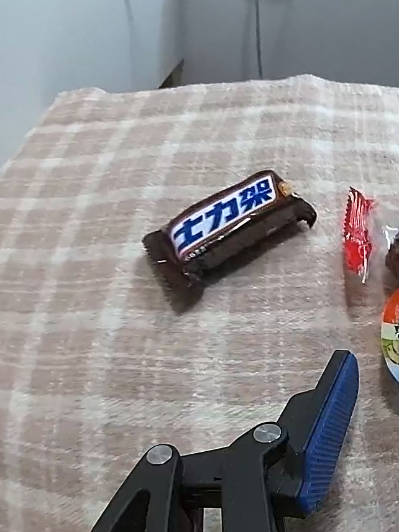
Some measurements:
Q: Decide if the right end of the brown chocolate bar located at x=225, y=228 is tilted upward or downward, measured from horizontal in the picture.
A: up
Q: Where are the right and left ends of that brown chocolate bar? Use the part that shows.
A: x=299, y=183 and x=155, y=276
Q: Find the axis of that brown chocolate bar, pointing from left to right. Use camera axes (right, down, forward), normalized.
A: (0.84, -0.54, 0.06)
